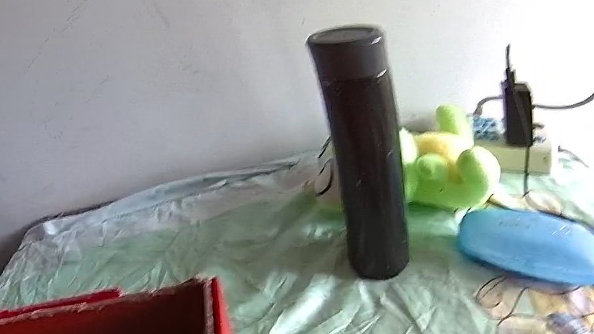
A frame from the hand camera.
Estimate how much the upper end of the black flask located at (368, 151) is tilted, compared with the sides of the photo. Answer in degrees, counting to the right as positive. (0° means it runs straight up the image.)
-7
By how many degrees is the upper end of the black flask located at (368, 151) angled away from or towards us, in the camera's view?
Towards us by 27 deg
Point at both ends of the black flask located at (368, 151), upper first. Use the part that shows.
(344, 26) and (377, 279)
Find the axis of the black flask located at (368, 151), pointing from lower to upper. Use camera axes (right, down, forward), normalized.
x=-0.16, y=-0.89, z=-0.43
